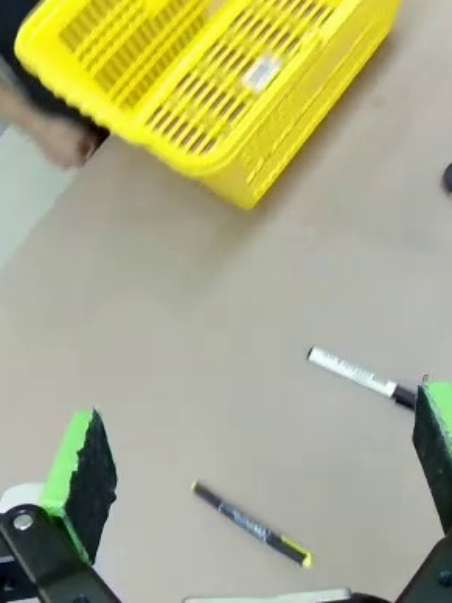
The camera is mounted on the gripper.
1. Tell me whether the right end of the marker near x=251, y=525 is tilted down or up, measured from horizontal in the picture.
Down
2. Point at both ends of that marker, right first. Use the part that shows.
x=312, y=563 and x=191, y=486
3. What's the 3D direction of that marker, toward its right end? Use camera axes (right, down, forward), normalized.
[0.81, 0.48, -0.33]
